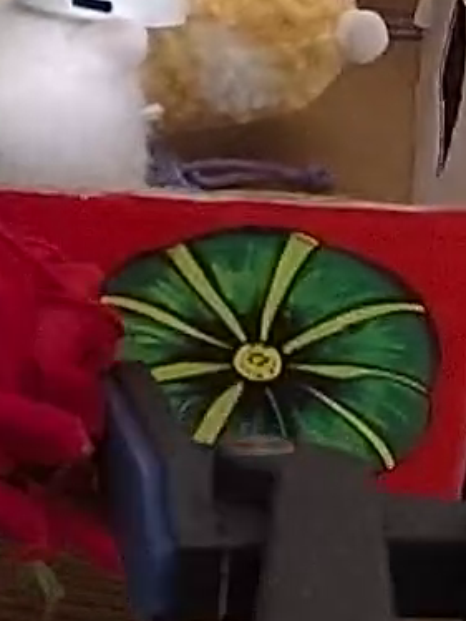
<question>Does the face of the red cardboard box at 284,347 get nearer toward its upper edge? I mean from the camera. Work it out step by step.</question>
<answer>Normal (right, down, forward): [-0.16, 0.59, -0.79]
Result: yes</answer>
